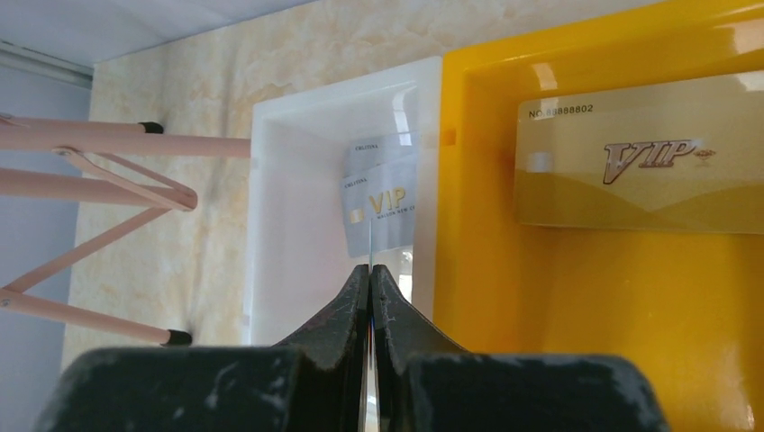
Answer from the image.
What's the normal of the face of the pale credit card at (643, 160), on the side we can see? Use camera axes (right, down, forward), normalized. [-0.56, -0.04, -0.82]
